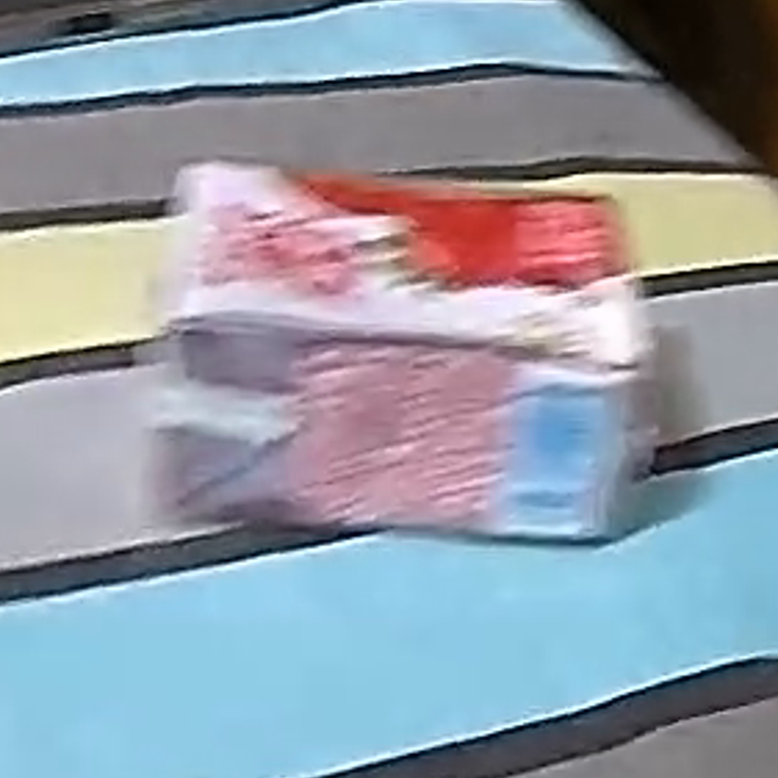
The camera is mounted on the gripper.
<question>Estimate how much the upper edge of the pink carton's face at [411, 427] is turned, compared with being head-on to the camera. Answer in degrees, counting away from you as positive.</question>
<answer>-31</answer>
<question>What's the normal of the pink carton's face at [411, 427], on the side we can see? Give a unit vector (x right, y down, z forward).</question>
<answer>(0.04, 0.50, -0.86)</answer>
